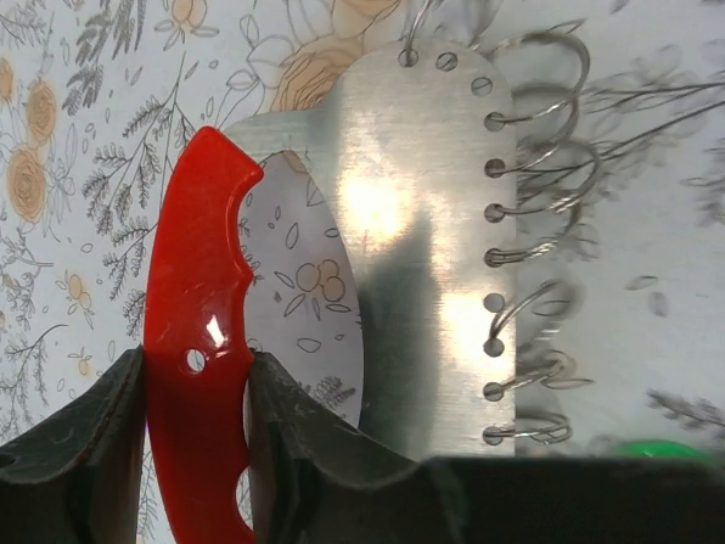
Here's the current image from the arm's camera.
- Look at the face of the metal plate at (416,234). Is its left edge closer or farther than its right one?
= Farther
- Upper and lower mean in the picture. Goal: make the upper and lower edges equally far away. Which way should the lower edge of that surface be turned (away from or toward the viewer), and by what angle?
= Turn it toward the viewer by 2°
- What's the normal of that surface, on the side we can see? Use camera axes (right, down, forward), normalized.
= [-0.32, 0.09, -0.94]
